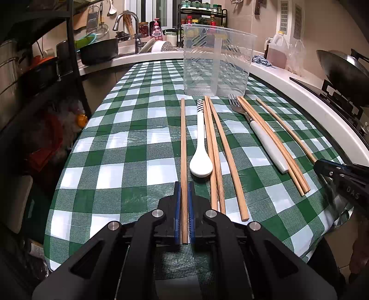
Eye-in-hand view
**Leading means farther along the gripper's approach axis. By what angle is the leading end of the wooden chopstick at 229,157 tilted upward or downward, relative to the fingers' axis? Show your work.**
Ends: upper 207,95; lower 245,220
Axis, lower to upper (right, down, forward): x=-0.01, y=-0.70, z=0.71
Fingers: x=-0.01, y=-0.26, z=0.96
Result: Up by 29 deg

